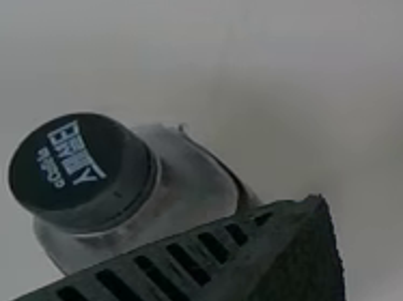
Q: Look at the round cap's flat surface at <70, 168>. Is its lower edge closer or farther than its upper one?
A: Closer
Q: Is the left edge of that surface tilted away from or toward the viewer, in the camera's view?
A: Away
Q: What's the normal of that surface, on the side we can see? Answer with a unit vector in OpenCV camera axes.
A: (-0.38, -0.45, -0.81)
